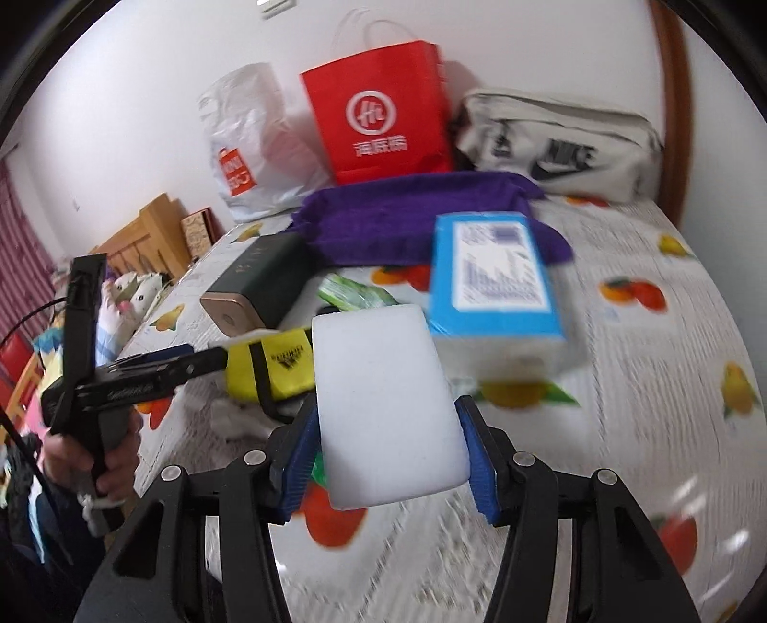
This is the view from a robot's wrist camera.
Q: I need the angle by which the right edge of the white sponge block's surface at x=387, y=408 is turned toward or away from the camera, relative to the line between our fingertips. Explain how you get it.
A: Normal (right, down, forward): [-0.08, -0.56, -0.82]
Line between the fingertips: [1.00, 0.00, -0.02]
Result: 4 degrees toward.
